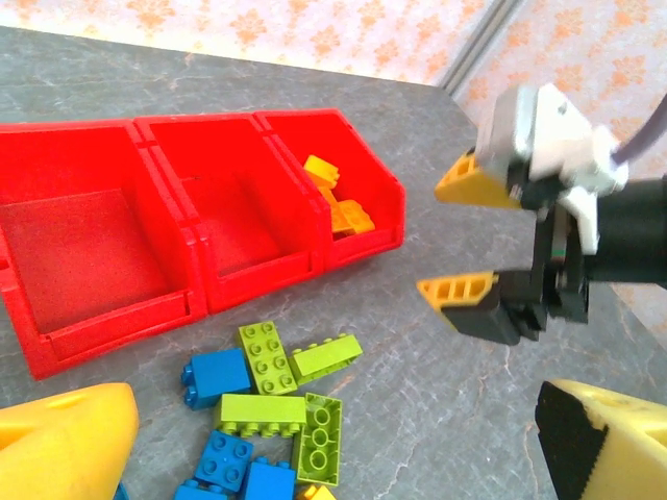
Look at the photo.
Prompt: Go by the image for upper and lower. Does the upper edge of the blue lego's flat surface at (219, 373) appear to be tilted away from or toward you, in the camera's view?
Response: away from me

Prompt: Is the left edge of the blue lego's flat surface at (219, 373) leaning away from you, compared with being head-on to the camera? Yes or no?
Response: no

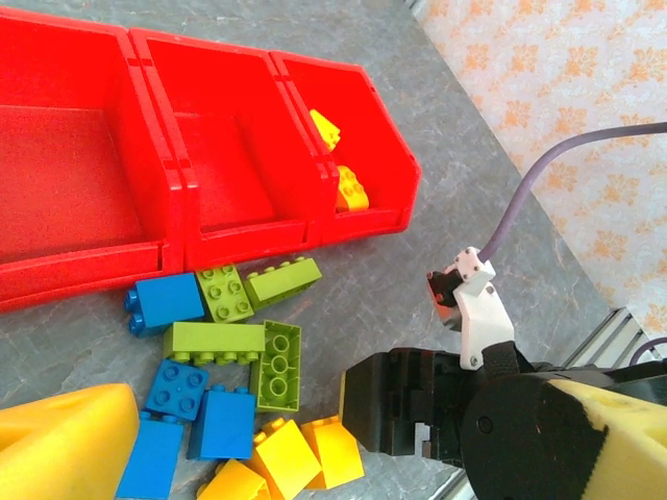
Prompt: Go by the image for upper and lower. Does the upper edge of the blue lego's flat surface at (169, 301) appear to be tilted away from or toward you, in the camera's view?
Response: away from me

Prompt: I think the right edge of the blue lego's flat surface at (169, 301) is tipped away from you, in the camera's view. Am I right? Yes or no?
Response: yes

